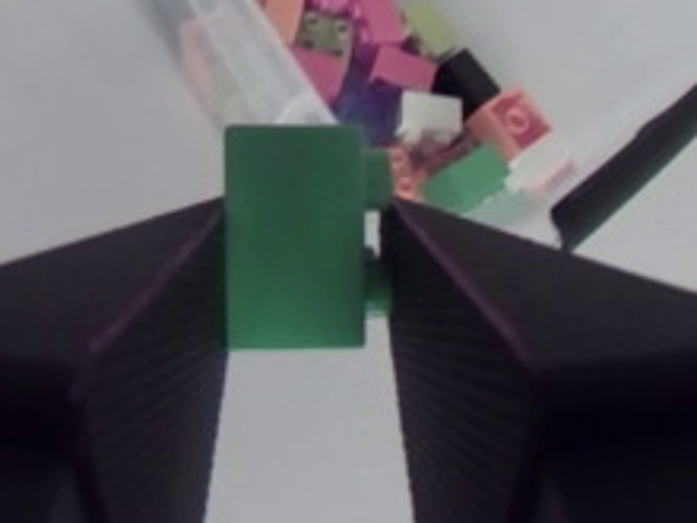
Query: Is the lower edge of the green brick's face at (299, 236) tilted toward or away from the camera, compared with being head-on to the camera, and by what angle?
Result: Away by 2°.
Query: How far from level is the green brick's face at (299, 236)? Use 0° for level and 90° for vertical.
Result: 20°.
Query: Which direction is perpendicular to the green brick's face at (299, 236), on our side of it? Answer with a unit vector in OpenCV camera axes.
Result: [0.06, 0.07, -1.00]
